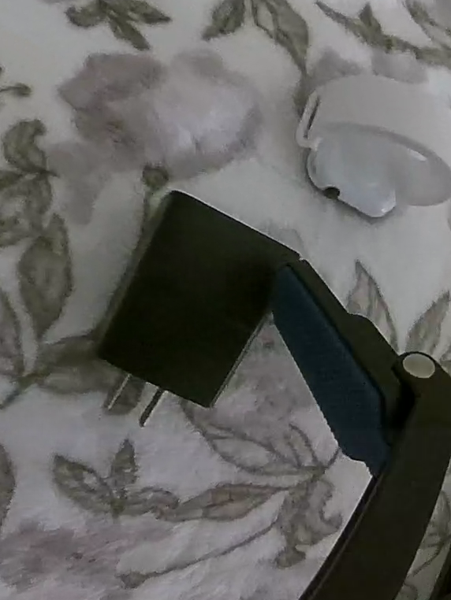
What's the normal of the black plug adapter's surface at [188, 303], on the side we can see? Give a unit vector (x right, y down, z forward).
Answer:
x=0.20, y=0.15, z=-0.97
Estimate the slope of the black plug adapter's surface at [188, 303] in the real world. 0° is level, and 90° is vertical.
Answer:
8 degrees
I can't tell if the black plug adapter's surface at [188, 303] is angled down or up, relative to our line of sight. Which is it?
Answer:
down
